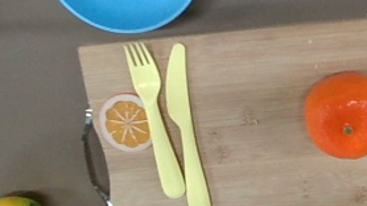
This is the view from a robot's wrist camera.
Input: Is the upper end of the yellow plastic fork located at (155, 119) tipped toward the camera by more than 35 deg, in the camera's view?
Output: No.
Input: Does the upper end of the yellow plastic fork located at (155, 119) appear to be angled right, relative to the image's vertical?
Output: No.
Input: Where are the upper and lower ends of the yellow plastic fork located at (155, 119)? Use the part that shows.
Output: (136, 42) and (174, 198)
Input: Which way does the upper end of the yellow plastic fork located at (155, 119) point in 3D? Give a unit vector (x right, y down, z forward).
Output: x=-0.21, y=-0.93, z=-0.30
